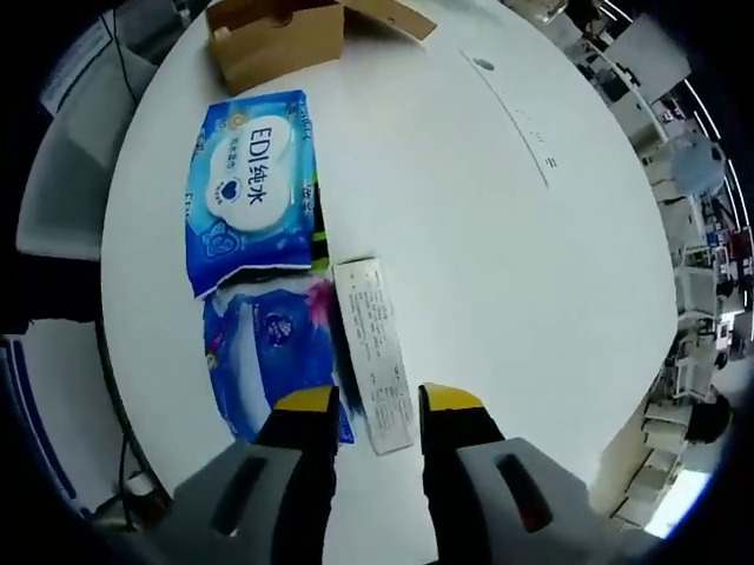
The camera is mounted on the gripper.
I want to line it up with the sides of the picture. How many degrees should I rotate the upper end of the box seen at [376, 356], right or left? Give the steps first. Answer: Ends: upper [357, 260]; lower [397, 451]
Result: turn it right by 12 degrees
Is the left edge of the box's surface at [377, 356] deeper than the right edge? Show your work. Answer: Normal (right, down, forward): x=0.21, y=-0.13, z=-0.97
Result: no
